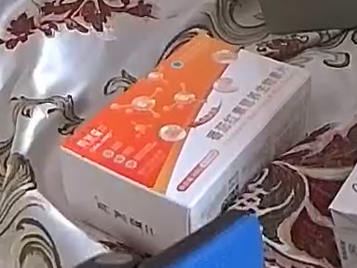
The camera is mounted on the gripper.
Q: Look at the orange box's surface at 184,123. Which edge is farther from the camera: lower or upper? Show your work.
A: Normal (right, down, forward): x=-0.04, y=-0.79, z=-0.61
Result: upper
